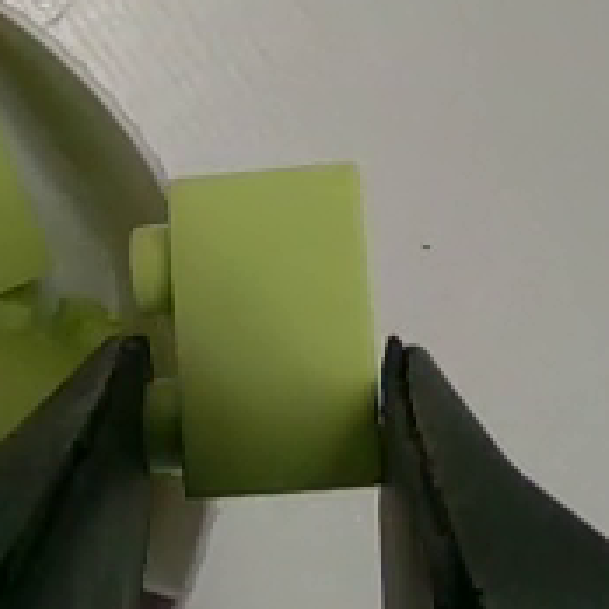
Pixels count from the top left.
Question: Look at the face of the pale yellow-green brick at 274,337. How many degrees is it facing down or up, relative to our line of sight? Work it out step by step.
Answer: Normal (right, down, forward): [0.01, -0.07, -1.00]
Result: 2 degrees up

